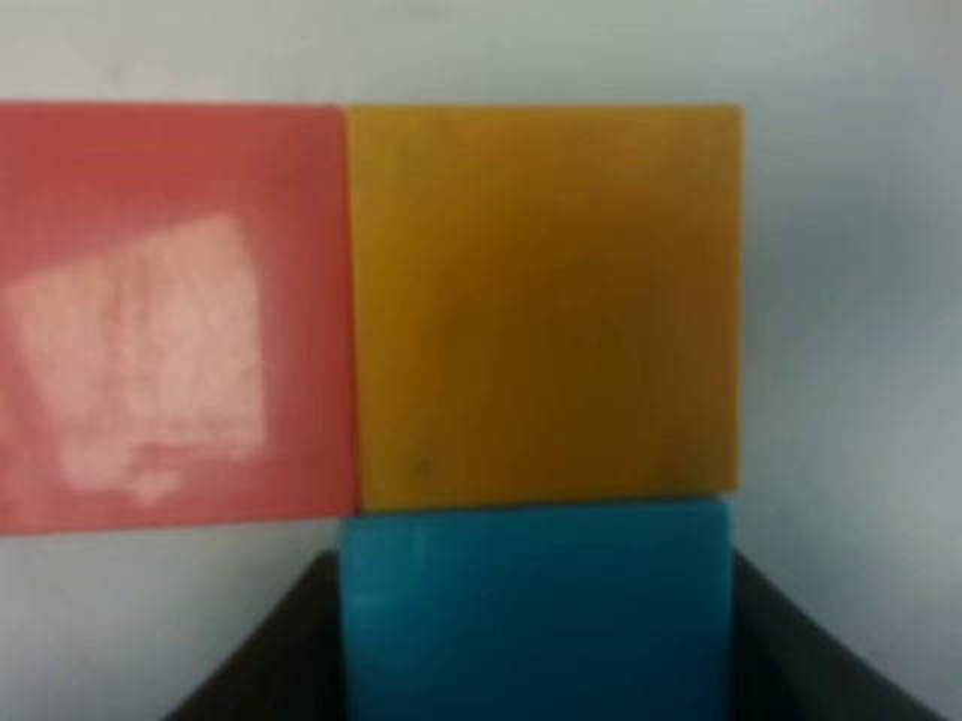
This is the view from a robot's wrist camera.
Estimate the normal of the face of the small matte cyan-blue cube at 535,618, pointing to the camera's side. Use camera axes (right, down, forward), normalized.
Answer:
(0.09, 0.09, -0.99)
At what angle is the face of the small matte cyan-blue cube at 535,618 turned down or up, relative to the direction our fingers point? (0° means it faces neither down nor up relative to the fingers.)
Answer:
Up by 17 degrees
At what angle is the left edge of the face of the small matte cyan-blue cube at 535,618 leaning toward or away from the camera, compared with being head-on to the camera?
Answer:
Toward the camera by 9 degrees
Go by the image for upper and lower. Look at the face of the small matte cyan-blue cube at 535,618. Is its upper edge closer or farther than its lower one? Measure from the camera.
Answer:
Closer
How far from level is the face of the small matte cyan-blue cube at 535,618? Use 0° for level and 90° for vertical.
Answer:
3 degrees
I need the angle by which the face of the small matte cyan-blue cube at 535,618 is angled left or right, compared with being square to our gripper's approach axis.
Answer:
Right by 5 degrees
